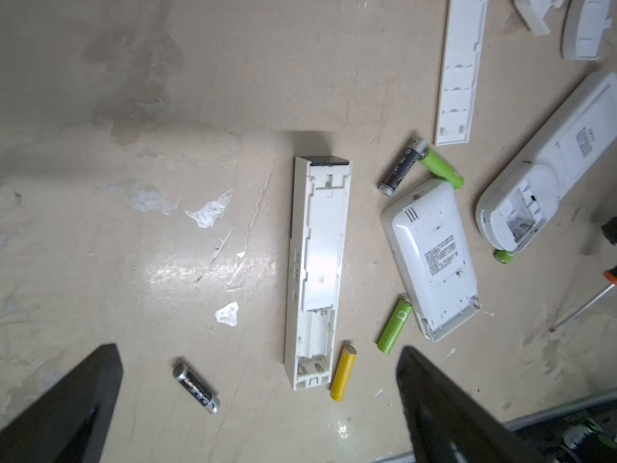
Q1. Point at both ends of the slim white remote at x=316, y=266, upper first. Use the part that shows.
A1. x=326, y=155 and x=304, y=393

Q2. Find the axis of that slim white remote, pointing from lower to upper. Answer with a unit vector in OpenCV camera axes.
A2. (0.08, -0.92, -0.38)

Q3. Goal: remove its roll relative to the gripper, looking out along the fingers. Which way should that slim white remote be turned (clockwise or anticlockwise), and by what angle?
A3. turn it anticlockwise by 1°

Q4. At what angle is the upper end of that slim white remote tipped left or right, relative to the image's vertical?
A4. right by 5°

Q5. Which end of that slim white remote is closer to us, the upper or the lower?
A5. upper

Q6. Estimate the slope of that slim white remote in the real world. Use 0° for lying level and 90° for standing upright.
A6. 2°

